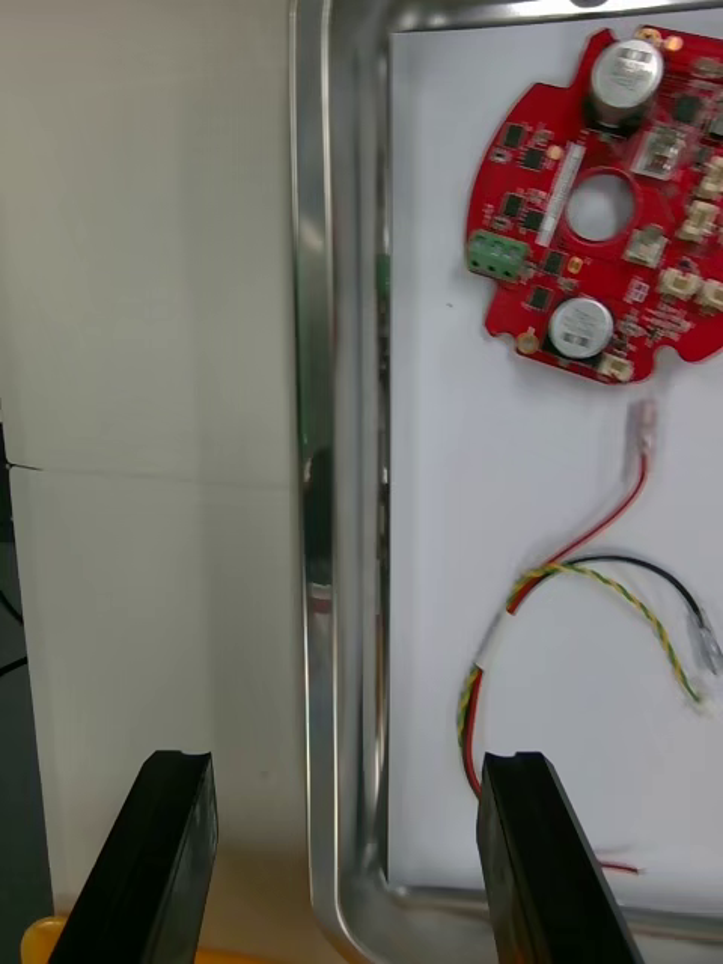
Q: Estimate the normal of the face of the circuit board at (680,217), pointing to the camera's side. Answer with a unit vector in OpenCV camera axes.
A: [-0.31, 0.17, -0.94]
